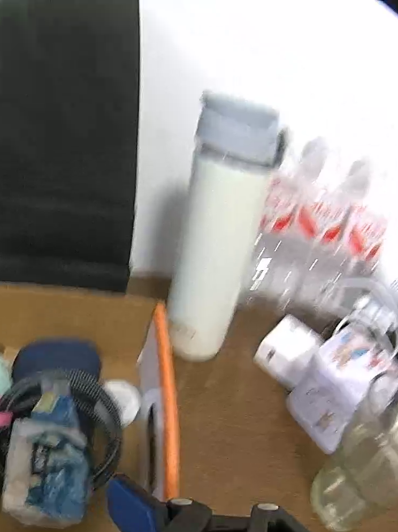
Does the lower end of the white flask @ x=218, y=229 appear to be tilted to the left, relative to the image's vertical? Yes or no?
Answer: Yes
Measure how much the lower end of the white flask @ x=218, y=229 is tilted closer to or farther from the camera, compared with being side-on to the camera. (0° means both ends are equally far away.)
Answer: Farther by 25 degrees
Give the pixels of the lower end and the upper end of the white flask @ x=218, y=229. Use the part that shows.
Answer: x=187, y=358 and x=236, y=98
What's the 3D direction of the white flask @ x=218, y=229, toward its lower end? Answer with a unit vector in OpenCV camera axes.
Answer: [-0.20, 0.86, 0.47]
